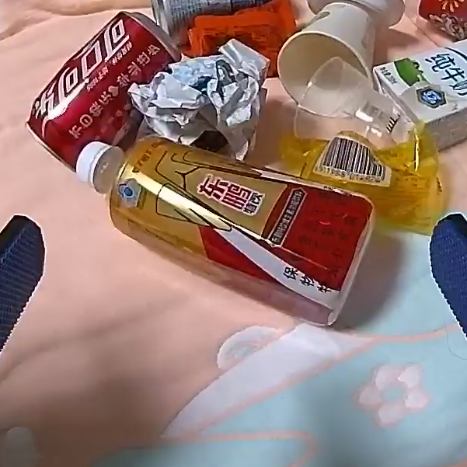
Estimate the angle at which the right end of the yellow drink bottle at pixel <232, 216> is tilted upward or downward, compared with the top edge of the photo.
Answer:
down by 20°
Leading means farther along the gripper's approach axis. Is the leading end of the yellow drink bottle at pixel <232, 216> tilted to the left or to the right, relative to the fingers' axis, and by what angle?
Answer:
left by 63°
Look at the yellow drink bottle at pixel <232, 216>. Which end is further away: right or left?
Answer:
left
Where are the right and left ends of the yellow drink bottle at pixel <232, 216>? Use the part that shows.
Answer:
<362, 261> and <104, 165>
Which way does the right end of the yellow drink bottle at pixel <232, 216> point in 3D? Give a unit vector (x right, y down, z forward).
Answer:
[0.88, 0.34, -0.32]
